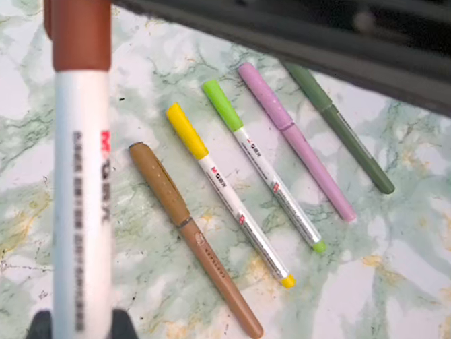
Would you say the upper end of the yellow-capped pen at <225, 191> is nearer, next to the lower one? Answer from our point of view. yes
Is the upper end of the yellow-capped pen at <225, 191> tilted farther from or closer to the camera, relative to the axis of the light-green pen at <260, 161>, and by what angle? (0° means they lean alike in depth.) closer to the camera by 2°
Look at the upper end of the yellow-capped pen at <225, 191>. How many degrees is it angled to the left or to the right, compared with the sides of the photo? to the left by 34°
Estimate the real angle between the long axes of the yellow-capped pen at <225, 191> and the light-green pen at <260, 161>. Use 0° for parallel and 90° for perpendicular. 2°
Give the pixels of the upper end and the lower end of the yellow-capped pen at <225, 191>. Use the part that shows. <169, 107> and <290, 287>
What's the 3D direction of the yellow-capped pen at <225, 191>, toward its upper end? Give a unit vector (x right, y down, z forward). x=-0.55, y=-0.81, z=-0.18
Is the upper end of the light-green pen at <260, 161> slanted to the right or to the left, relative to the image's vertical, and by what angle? to the left by 34°
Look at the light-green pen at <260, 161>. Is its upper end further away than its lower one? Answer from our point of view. no
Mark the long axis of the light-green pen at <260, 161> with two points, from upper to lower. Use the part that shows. <206, 82> and <322, 253>
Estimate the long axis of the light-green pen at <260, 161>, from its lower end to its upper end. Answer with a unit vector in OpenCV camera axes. x=-0.55, y=-0.82, z=-0.14
